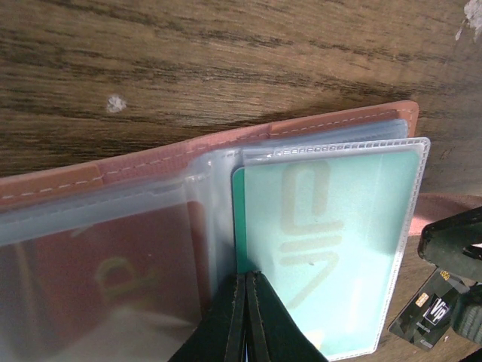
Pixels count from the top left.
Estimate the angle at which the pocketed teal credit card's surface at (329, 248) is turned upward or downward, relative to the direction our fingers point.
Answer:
1 degree downward
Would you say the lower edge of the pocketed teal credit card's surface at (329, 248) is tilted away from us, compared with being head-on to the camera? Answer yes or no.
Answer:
yes
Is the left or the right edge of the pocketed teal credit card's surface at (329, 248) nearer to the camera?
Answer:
the left edge
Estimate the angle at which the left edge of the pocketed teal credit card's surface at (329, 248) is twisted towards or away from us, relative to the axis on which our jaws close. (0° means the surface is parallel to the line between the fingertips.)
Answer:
11 degrees towards us
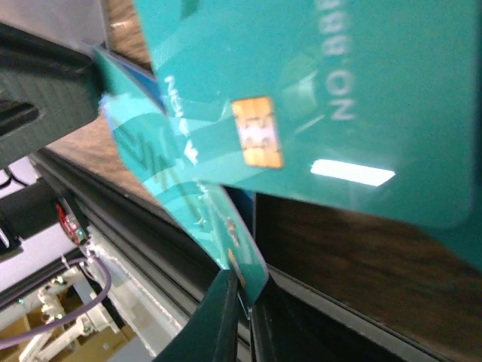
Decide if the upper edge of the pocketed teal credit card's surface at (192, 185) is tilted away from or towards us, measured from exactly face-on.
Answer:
towards us
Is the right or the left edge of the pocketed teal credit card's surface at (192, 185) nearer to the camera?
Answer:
the right edge
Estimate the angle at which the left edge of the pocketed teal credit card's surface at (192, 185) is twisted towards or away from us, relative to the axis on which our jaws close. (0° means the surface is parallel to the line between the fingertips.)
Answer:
48 degrees away from us
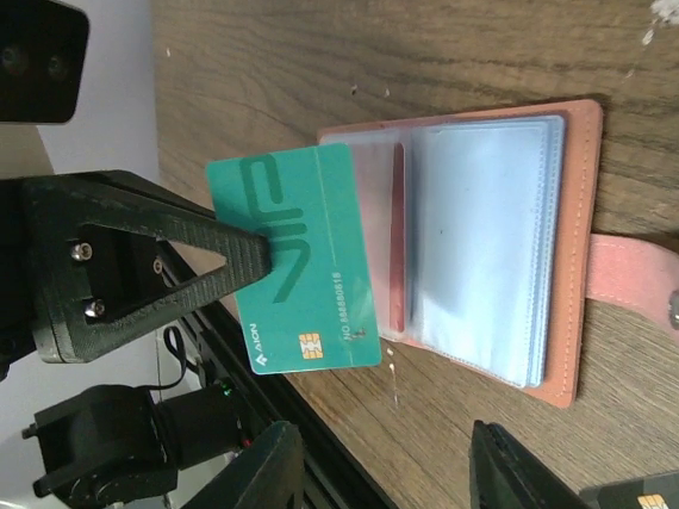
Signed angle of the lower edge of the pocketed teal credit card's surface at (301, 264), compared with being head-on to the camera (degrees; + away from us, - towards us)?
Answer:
14
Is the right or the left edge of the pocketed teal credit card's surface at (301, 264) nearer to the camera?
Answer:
the right edge
